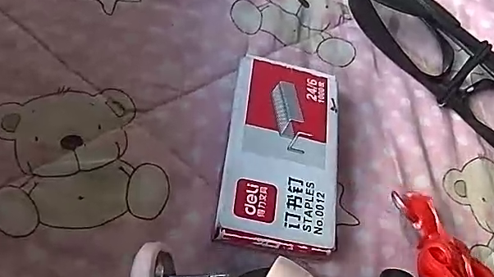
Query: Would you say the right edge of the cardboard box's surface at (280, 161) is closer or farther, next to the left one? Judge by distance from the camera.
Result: farther
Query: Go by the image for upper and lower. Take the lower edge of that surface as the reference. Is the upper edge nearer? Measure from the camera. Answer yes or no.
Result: no
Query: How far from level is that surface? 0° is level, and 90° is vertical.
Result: 2 degrees
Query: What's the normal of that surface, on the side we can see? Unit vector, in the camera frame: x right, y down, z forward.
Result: [0.25, -0.50, -0.83]
